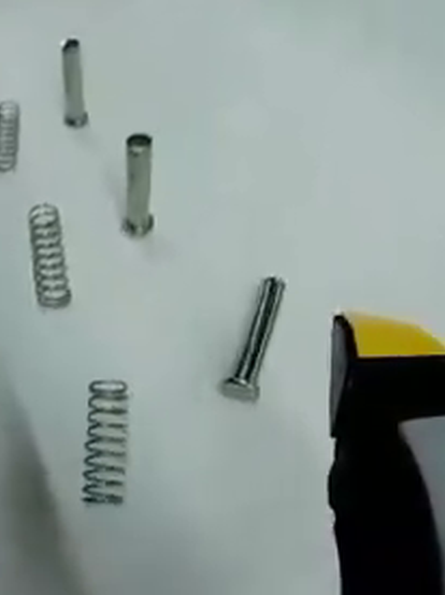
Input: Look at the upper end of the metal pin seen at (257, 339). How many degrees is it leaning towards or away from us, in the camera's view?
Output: away from us by 27 degrees
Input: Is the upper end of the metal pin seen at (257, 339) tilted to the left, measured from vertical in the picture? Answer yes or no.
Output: no
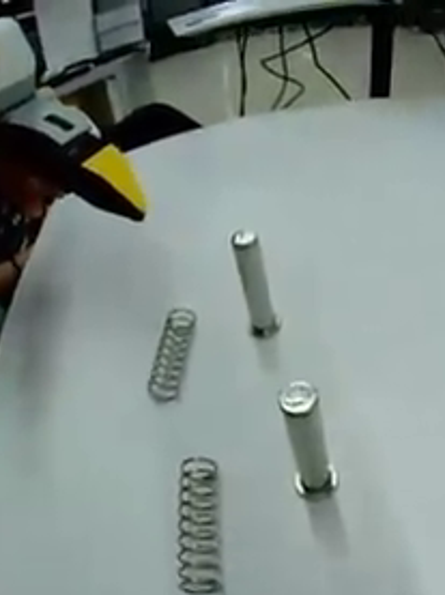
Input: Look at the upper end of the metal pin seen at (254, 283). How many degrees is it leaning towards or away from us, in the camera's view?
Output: towards us by 39 degrees
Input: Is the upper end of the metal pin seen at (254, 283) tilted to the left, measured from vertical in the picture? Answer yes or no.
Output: yes
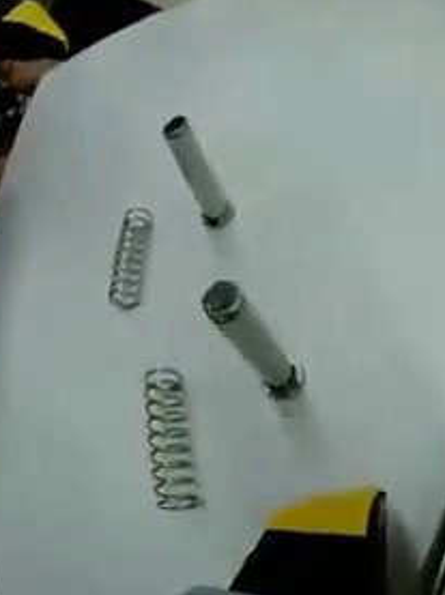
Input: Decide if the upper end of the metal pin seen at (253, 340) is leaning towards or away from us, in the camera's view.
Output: towards us
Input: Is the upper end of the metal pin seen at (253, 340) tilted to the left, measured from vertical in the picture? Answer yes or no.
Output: yes
